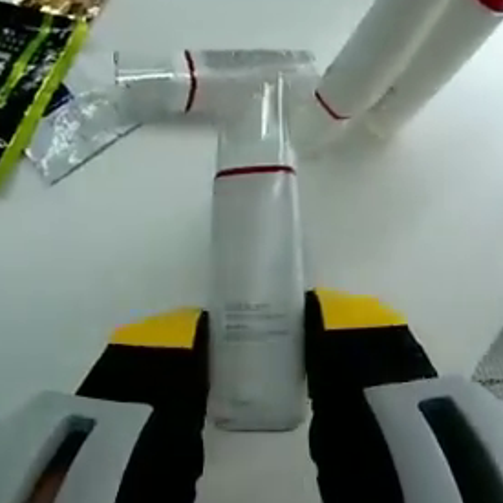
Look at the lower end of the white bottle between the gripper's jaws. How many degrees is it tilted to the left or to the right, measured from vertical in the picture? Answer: 0°
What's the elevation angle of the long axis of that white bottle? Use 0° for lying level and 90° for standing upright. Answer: 1°
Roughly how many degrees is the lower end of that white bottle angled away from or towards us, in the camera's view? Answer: Towards us by 18°
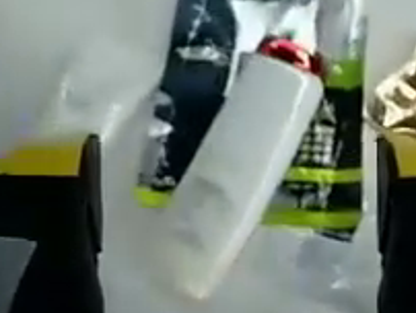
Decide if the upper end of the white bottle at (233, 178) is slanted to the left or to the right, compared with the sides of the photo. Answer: To the right
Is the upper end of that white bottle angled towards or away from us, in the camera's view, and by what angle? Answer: Away from us by 2°
